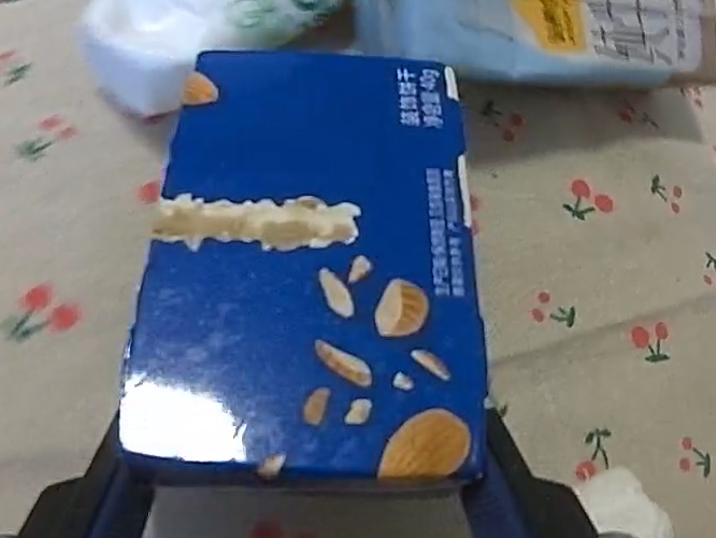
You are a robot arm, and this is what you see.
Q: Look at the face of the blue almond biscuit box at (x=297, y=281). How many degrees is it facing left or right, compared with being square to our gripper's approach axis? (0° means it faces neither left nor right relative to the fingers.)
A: 3 deg right.
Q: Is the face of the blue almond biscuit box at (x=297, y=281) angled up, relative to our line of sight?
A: Yes.
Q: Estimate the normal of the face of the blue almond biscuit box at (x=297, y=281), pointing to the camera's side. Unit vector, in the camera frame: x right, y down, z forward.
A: [0.12, -0.46, -0.88]
